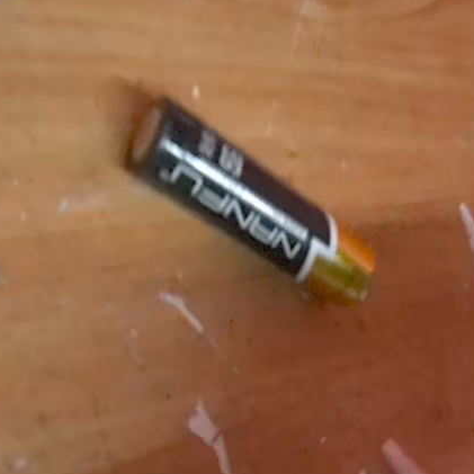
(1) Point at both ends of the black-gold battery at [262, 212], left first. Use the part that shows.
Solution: [140, 125] and [370, 289]
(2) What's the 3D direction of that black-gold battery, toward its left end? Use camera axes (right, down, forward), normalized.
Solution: [-0.80, -0.46, -0.39]
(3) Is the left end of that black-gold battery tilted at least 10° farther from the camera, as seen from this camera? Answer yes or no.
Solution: No.
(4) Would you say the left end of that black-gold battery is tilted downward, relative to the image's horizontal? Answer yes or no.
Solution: No.
